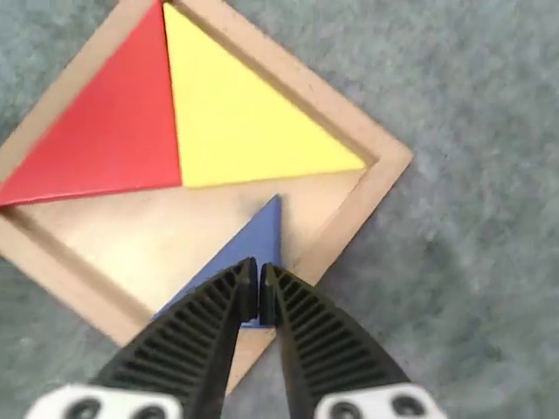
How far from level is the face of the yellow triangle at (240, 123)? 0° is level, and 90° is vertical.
1°.
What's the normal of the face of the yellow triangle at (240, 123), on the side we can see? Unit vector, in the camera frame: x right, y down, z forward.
x=0.06, y=-0.01, z=-1.00
